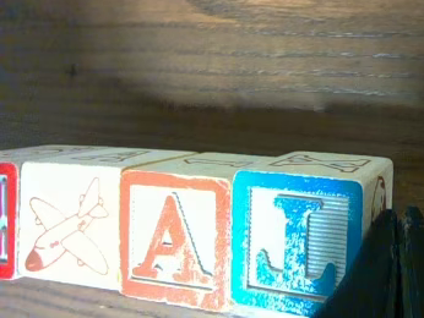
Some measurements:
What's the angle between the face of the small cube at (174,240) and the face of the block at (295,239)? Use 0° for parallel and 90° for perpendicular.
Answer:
0°.
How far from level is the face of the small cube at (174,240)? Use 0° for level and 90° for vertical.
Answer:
1°.
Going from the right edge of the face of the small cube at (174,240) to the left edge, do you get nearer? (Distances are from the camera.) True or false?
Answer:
False.
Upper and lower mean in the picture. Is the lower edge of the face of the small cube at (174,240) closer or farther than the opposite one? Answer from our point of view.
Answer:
Farther.
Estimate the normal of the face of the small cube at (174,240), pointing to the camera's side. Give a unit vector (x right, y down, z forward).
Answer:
(-0.57, 0.13, -0.81)
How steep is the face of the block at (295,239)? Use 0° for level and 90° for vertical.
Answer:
1°.
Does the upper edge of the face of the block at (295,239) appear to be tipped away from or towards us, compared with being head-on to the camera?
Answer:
Towards us.
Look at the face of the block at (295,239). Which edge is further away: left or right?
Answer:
The left edge.
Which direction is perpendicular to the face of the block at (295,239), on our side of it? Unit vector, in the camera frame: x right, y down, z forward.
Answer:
(-0.57, 0.14, -0.81)
